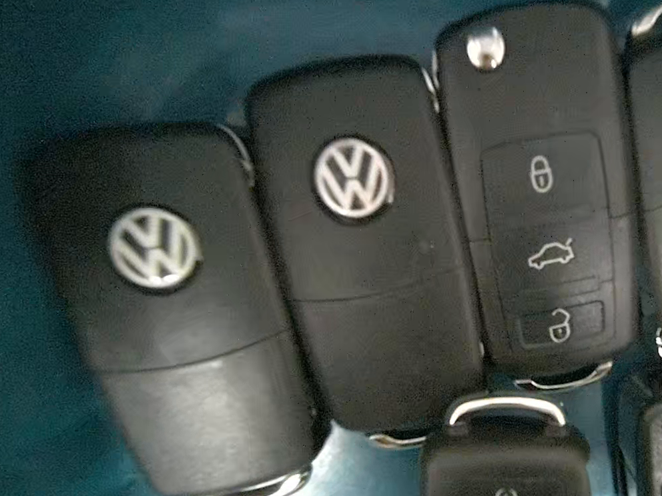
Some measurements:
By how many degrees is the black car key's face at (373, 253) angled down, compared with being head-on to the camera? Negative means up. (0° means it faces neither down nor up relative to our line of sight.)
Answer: 10
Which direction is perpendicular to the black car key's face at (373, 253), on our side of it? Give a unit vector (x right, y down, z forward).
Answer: [-0.20, 0.17, -0.97]
